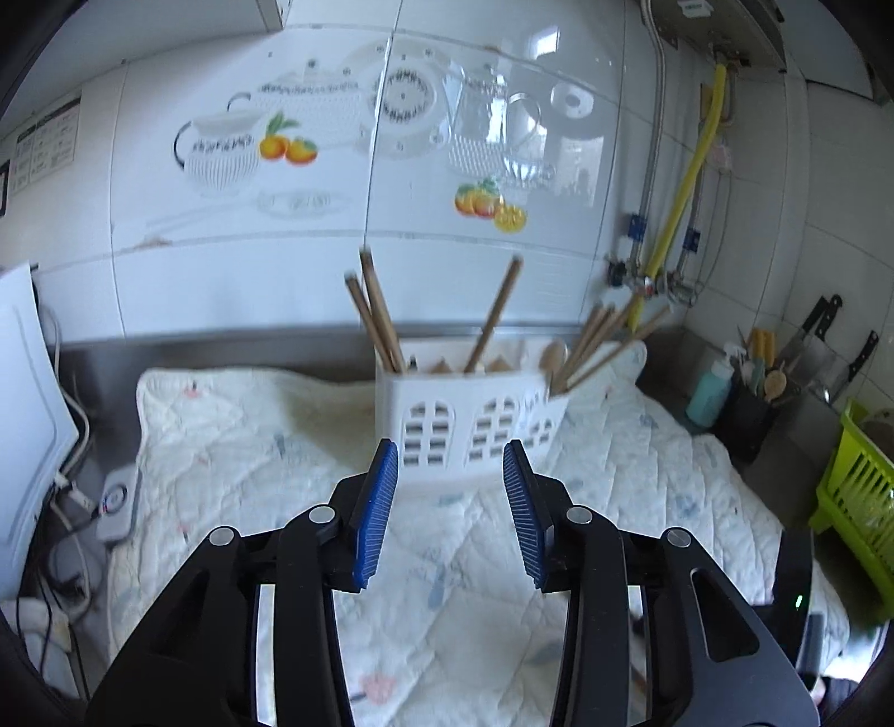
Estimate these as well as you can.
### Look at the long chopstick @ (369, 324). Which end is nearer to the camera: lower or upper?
the upper end

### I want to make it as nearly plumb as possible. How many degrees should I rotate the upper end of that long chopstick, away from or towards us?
turn it away from us by 18 deg

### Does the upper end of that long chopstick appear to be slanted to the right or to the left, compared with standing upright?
to the left

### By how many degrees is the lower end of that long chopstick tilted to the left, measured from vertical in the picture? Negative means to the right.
-24

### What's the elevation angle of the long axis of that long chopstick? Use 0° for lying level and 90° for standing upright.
63 deg

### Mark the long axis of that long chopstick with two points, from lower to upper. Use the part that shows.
(392, 374) and (347, 273)

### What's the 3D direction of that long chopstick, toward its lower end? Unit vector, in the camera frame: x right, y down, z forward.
x=0.17, y=0.64, z=0.75

